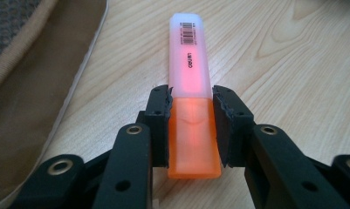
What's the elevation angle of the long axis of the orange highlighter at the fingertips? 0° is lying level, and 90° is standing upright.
4°
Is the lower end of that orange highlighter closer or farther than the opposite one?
Closer
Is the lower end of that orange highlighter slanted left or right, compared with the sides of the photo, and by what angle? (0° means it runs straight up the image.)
4° right
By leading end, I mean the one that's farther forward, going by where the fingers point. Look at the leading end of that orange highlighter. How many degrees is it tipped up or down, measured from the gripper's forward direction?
47° up
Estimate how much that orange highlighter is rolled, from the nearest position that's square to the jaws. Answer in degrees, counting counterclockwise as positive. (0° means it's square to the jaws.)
3
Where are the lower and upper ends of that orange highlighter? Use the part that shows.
(x=196, y=178) and (x=185, y=12)
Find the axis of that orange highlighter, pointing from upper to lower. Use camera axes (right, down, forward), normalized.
(0.02, 0.91, -0.42)
